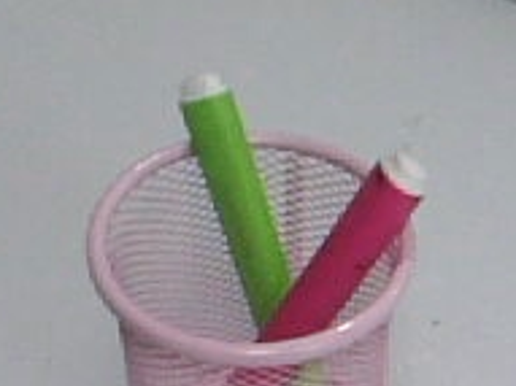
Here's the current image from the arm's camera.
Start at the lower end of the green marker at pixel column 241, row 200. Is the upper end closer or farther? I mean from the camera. Closer
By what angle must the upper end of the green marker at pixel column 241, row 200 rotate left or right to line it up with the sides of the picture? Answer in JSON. {"turn": "right", "degrees": 19}
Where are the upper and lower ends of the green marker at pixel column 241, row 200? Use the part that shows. column 198, row 75 and column 281, row 318
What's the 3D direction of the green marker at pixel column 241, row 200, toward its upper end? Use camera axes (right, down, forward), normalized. (-0.30, -0.90, -0.32)
